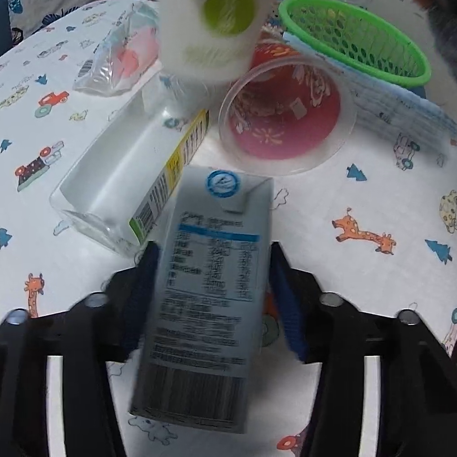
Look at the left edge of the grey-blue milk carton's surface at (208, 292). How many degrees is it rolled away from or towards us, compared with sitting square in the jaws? 1 degree towards
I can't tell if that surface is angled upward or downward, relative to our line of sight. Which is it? up
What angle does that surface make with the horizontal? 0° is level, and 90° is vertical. 3 degrees
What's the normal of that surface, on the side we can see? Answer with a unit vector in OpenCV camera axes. [0.09, -0.43, -0.90]
